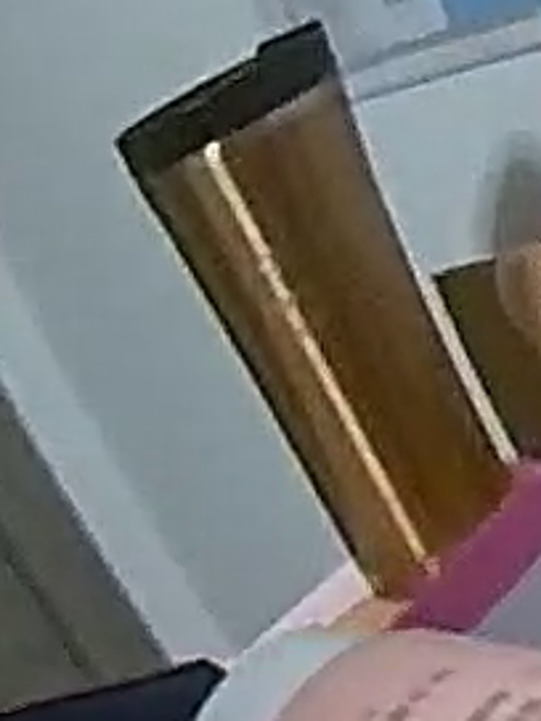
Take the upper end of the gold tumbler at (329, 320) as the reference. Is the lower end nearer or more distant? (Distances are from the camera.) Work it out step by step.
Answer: Ends: lower (450, 570); upper (220, 66)
Axis, upper to lower (right, down, forward): (0.44, 0.85, 0.28)
Result: more distant
